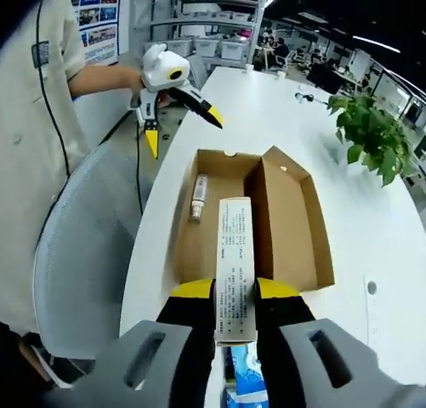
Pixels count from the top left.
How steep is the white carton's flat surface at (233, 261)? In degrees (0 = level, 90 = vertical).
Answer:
10°
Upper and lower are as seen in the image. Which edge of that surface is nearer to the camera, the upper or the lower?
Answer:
the lower edge
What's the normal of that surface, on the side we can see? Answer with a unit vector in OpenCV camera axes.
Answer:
(-0.12, -0.60, -0.79)
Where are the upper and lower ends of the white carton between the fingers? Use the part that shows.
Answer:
(234, 197) and (236, 346)
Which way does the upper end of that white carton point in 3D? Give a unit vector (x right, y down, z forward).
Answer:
(0.06, -0.80, 0.59)
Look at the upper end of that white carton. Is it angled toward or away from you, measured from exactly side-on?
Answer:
away from me
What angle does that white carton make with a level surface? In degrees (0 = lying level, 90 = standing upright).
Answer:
2°
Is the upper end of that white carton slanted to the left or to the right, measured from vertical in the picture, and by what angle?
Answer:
to the left by 1°
